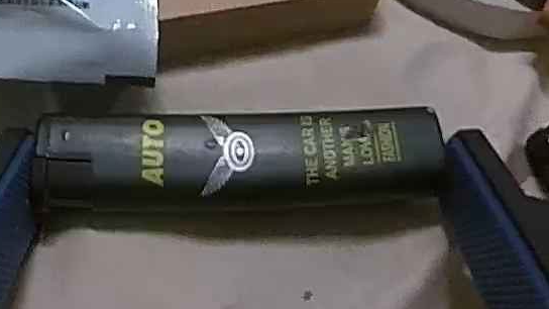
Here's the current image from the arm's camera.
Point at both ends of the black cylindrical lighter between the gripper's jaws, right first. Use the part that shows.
(443, 147) and (33, 165)

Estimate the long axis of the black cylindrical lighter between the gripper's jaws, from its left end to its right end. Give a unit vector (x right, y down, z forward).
[0.99, -0.05, 0.13]

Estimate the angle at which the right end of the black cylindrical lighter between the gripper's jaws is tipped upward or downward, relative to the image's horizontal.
3 degrees up

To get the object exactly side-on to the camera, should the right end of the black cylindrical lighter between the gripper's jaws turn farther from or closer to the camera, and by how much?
turn it 5 degrees closer to the camera

